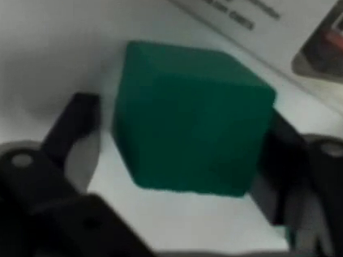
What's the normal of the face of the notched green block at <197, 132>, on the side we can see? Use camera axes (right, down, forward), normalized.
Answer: (0.21, 0.40, -0.89)
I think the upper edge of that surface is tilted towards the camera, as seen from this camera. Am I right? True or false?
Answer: True
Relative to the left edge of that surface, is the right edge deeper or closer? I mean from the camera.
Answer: Deeper
